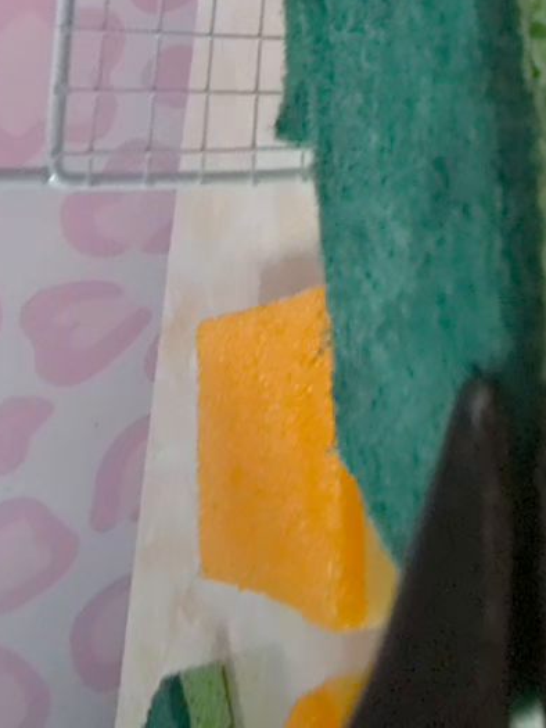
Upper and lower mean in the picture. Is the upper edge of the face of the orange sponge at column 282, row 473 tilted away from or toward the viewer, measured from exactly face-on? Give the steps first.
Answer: Normal (right, down, forward): x=-0.93, y=0.13, z=-0.35
Result: toward the viewer
